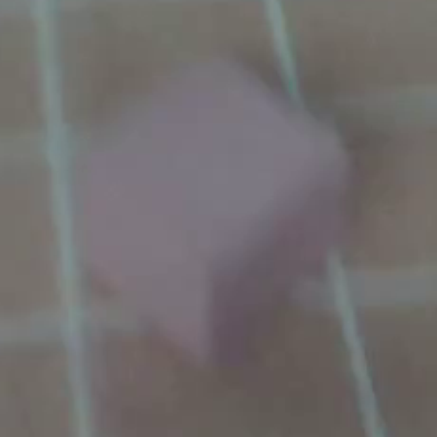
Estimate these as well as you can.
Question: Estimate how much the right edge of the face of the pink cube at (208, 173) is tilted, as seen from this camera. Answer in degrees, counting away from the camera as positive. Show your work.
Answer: Normal (right, down, forward): x=-0.01, y=-0.57, z=-0.82
Result: -1

